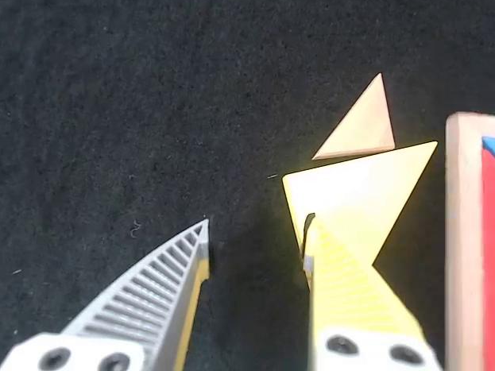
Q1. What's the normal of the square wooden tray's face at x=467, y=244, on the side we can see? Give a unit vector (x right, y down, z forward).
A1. x=-0.01, y=-0.14, z=-0.99

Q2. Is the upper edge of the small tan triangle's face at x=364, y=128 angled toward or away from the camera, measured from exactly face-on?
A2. Away from the camera

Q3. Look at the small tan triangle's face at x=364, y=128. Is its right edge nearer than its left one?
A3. Nope

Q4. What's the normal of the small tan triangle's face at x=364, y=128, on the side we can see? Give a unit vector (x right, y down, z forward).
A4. x=0.09, y=-0.13, z=-0.99

